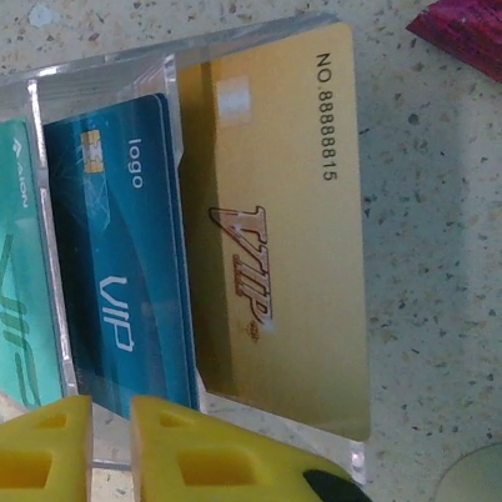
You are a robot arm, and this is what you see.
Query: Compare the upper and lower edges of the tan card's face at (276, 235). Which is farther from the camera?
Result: lower
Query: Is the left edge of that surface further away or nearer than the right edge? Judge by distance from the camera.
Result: further away
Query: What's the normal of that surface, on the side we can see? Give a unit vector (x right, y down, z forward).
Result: [-0.53, 0.21, -0.82]
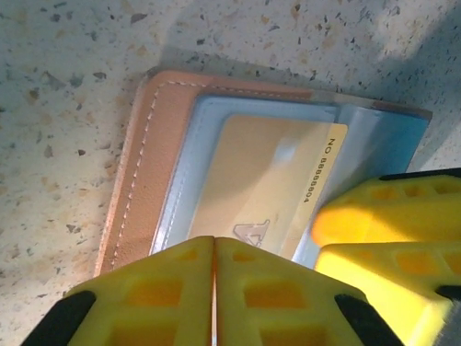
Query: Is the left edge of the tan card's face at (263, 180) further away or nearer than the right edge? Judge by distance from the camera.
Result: nearer
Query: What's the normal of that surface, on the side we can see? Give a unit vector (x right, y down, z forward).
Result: [0.58, 0.49, -0.65]
